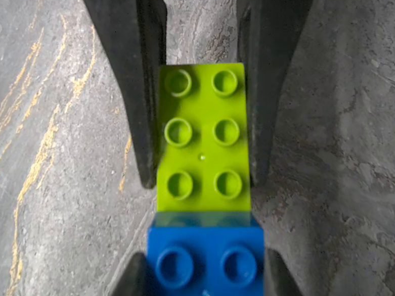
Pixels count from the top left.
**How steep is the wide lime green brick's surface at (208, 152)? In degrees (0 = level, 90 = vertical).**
4 degrees

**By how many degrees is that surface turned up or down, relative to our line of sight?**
Down by 1 degree

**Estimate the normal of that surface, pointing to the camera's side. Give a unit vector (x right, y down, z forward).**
(-0.02, 0.00, -1.00)

